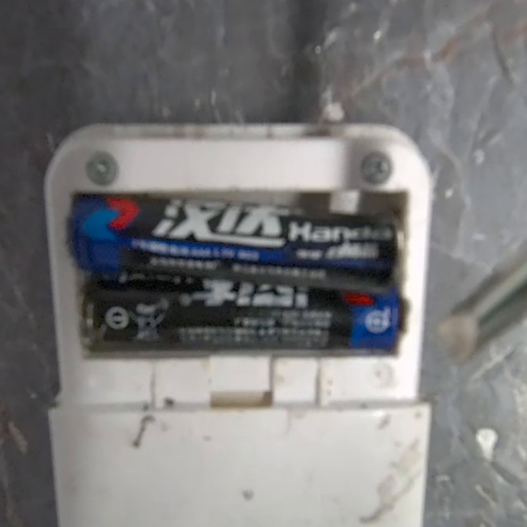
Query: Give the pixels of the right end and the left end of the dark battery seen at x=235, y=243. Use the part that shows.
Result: x=397, y=260 and x=70, y=226
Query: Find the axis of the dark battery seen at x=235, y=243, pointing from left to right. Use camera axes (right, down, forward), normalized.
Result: [0.99, 0.10, 0.06]
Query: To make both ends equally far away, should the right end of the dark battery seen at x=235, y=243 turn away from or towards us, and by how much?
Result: 0°
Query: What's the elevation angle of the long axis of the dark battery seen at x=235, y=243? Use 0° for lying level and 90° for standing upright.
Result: 7°
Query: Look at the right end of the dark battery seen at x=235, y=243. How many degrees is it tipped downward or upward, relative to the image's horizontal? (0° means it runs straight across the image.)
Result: 6° downward
